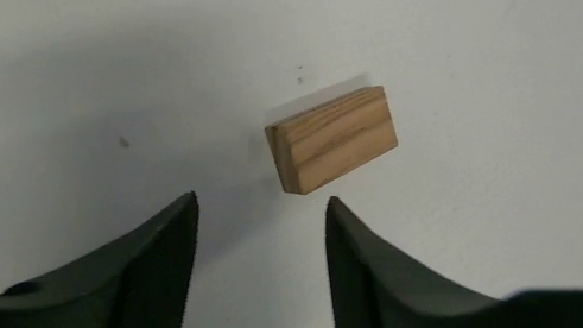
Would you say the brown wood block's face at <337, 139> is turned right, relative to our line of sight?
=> Yes
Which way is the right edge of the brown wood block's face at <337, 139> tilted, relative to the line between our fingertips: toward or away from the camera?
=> Away
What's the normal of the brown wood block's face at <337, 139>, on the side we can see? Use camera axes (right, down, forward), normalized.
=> (0.56, 0.01, -0.83)
